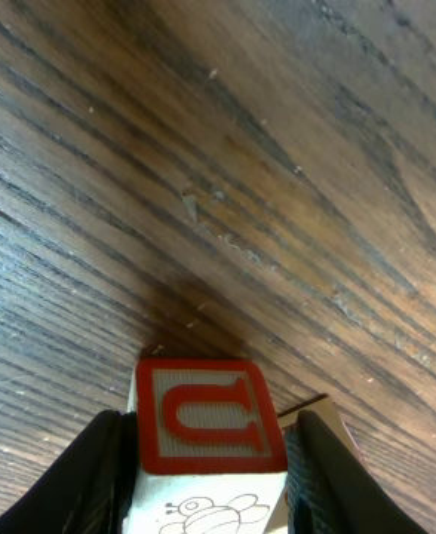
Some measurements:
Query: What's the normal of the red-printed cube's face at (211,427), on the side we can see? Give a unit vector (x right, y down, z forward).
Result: x=0.20, y=-0.80, z=-0.57
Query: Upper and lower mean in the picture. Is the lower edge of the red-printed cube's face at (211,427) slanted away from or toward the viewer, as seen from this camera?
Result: toward the viewer
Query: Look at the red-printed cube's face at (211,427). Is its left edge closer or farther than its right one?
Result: closer
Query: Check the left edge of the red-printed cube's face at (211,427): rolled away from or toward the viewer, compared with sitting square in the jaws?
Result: toward the viewer
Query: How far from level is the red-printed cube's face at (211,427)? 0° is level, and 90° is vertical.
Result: 88°
